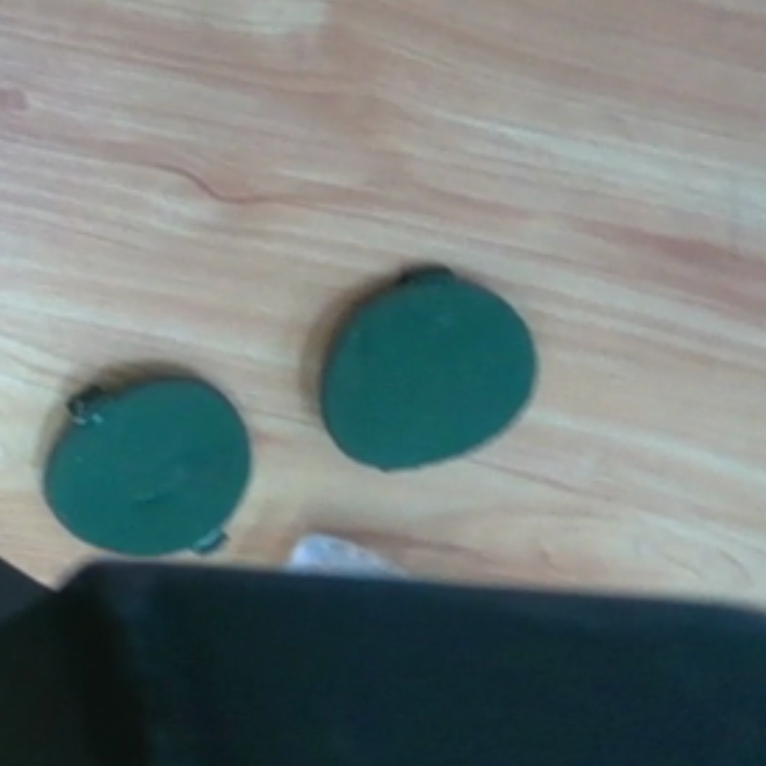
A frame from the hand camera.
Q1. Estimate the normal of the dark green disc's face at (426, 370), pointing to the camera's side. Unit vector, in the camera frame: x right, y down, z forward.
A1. x=0.46, y=0.38, z=-0.80

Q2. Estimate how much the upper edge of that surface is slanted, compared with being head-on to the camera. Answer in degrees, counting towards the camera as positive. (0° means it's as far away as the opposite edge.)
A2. 25

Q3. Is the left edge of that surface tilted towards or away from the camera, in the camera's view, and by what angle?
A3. towards by 31 degrees

